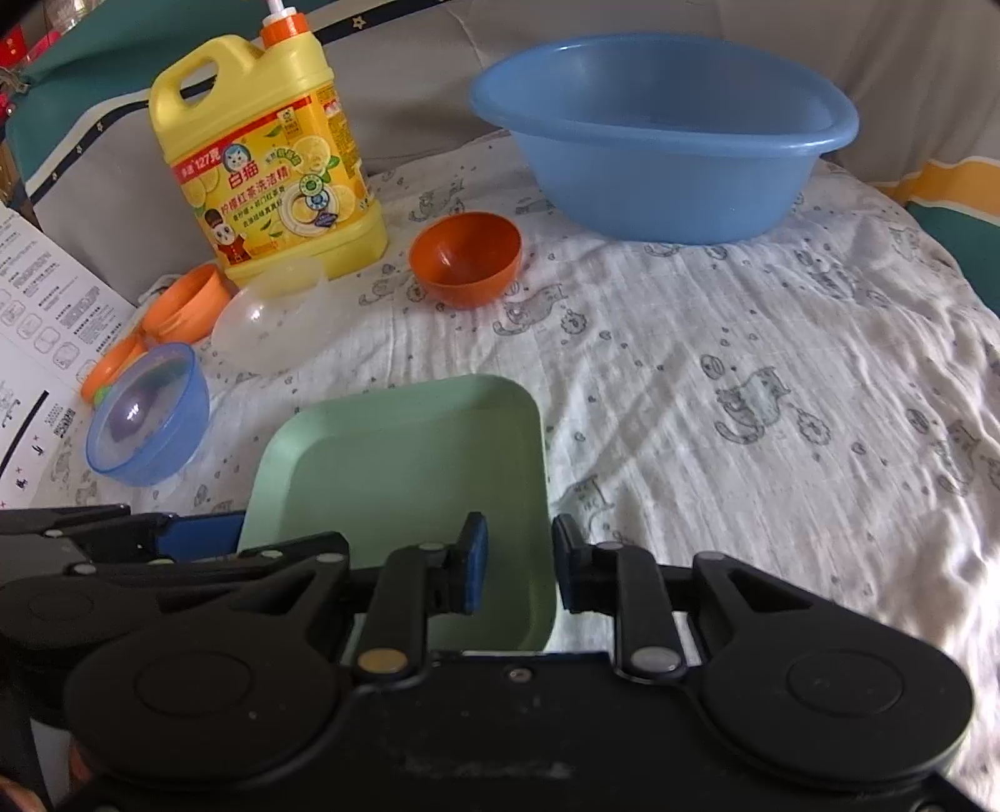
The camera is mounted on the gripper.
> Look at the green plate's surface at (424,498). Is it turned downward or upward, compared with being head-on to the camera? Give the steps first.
Normal (right, down, forward): (-0.23, -0.61, -0.75)
Result: Up
